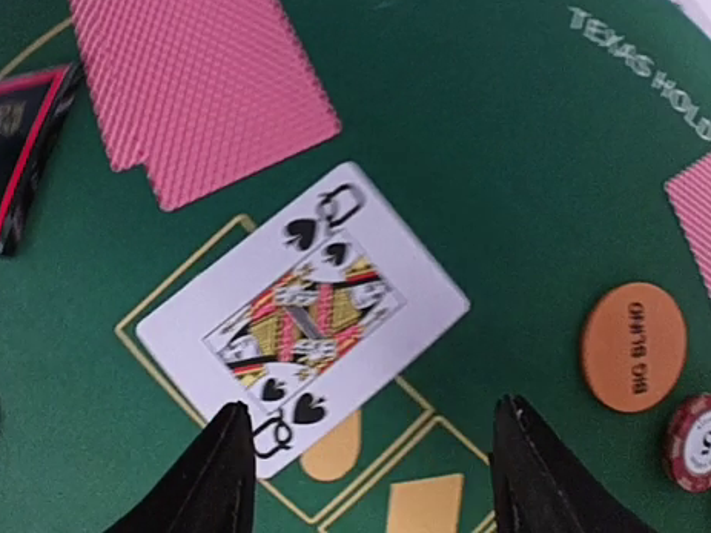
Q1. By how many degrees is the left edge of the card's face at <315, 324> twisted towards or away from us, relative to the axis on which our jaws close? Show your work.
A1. Normal (right, down, forward): (0.14, -0.06, -0.99)
Line between the fingertips: (1.00, -0.01, -0.03)
Result: Towards by 10°

